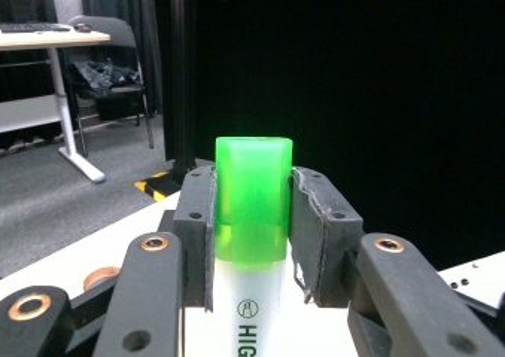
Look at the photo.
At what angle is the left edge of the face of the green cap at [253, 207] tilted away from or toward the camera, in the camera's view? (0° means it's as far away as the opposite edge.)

Toward the camera by 4°.

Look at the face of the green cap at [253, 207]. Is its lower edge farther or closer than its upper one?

Farther.

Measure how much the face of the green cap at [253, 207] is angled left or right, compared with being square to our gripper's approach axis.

Left by 1°.

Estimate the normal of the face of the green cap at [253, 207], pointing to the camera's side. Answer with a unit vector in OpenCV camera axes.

[0.06, 0.14, -0.99]

